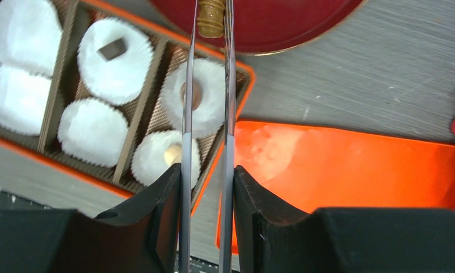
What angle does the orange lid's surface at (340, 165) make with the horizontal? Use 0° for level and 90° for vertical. 1°
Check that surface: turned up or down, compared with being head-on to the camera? down
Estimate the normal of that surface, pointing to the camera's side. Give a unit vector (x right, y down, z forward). x=-0.02, y=0.25, z=-0.97
